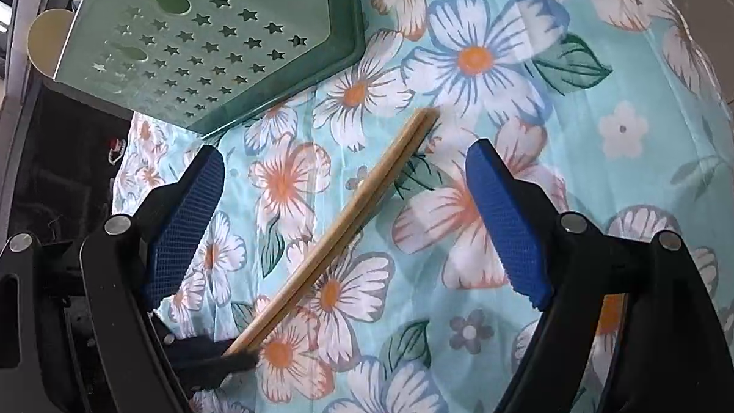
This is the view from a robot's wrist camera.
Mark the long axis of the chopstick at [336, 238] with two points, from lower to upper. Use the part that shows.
[233, 359] and [430, 105]
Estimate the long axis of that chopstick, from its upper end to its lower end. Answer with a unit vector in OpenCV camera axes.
x=-0.55, y=0.77, z=0.33
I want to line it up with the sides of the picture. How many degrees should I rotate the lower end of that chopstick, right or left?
turn it right by 38 deg
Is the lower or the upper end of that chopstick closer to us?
upper
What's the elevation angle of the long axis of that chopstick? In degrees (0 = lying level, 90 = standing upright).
3 deg
